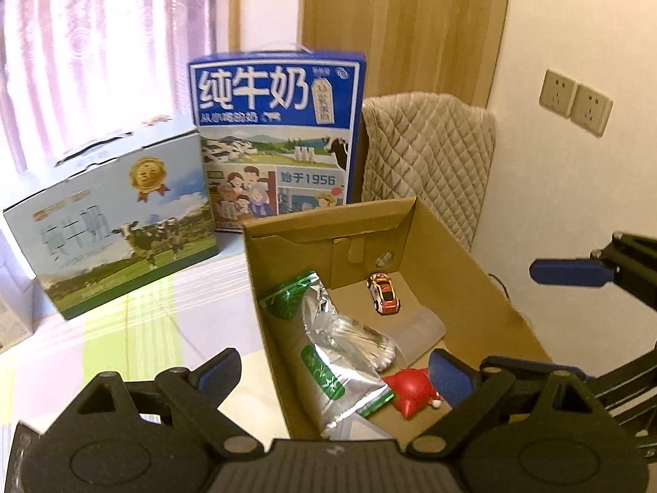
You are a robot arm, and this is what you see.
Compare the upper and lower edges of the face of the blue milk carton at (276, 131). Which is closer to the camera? The upper edge
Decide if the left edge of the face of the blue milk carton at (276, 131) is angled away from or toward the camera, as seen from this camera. Away from the camera
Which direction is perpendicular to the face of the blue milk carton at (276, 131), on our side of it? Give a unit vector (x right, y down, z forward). x=-0.08, y=0.63, z=-0.77
